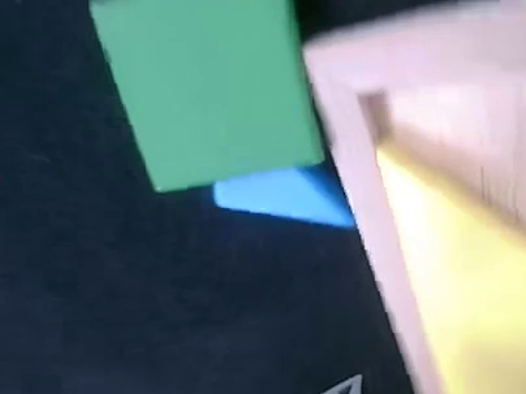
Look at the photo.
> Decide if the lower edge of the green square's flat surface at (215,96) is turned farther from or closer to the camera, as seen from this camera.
farther
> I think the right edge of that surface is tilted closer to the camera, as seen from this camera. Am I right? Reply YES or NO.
YES
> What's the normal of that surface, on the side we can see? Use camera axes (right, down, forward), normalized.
[-0.38, 0.36, -0.85]
